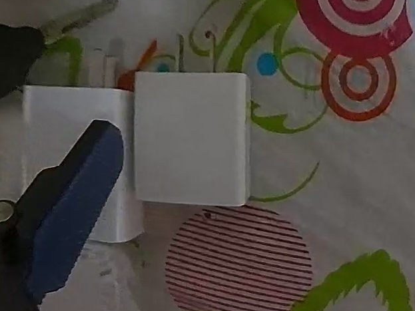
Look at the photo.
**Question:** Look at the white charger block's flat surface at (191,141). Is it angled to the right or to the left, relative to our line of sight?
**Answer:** to the left

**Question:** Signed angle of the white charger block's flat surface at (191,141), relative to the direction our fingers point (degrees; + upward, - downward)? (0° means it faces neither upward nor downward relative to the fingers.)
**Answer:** 30

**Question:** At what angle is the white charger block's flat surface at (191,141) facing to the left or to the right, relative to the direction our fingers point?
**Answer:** to the left by 4°

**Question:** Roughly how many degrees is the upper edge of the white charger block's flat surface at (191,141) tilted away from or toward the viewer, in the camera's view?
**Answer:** toward the viewer by 2°

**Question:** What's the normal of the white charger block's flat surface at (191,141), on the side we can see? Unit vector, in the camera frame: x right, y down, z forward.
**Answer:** x=-0.22, y=0.07, z=-0.97

